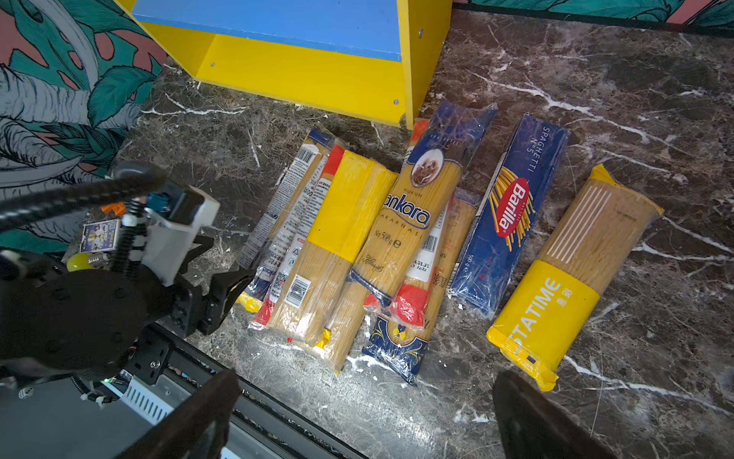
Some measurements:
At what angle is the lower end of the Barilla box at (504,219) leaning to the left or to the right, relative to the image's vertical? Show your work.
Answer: Ends: lower (467,307); upper (547,116)
Result: to the left by 23 degrees
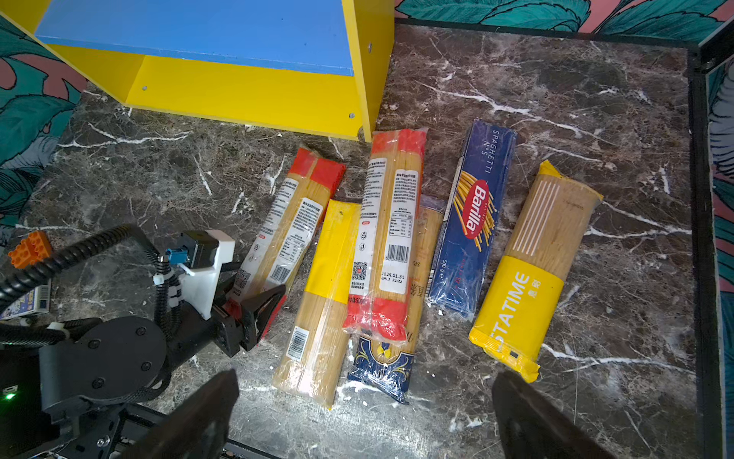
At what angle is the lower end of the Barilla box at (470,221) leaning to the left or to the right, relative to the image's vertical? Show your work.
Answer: Ends: lower (446,311); upper (497,121)
Result: to the left by 15 degrees
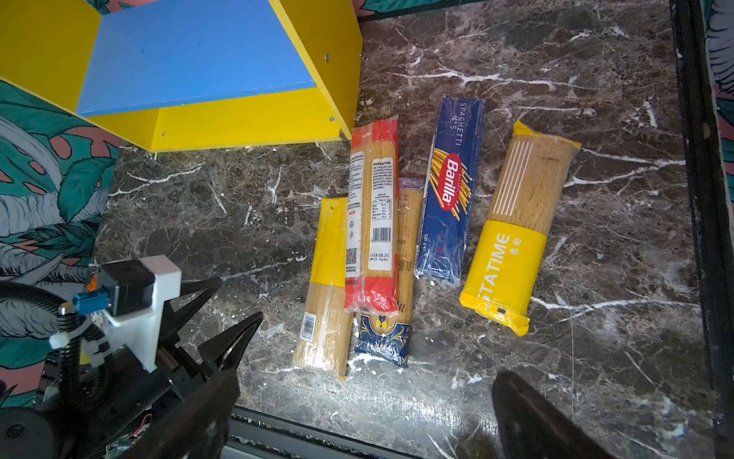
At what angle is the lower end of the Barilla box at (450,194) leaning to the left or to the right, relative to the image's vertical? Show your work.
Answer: Ends: lower (435,281); upper (467,96)
Result: to the left by 10 degrees
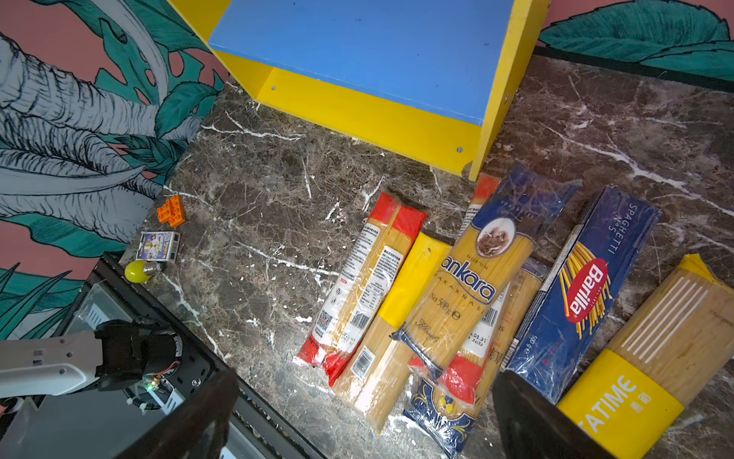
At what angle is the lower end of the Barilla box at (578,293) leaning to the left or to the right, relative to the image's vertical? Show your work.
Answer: Ends: lower (527,383); upper (635,191)
Result: to the left by 30 degrees
